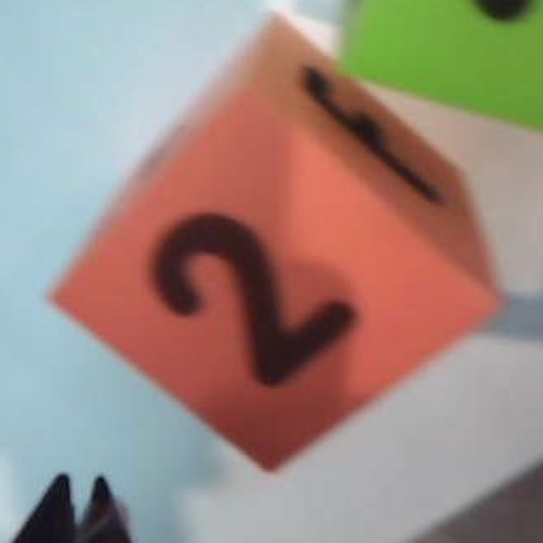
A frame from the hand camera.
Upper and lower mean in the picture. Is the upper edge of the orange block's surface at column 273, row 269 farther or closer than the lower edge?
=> Closer.
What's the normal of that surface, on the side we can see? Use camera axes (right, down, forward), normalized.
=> (-0.09, 0.47, -0.88)
